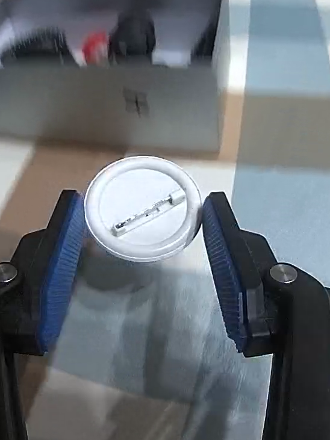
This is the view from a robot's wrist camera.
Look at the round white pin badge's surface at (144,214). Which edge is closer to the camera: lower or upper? Lower
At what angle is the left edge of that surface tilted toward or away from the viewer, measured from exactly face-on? 3 degrees toward
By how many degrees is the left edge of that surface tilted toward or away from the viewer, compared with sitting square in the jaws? 2 degrees toward
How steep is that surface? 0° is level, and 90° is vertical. 12 degrees
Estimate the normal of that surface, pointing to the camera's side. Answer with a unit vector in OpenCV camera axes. x=0.08, y=-0.45, z=-0.89
